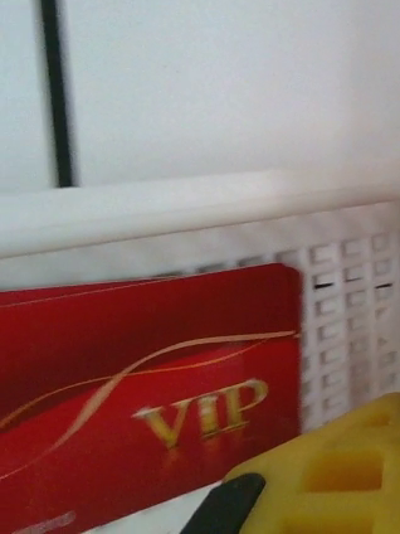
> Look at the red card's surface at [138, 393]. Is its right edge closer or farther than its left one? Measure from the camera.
Farther.
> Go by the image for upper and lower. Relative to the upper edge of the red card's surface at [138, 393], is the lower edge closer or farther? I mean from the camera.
Farther.
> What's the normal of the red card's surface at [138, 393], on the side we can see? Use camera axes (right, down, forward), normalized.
(0.23, 0.18, -0.96)
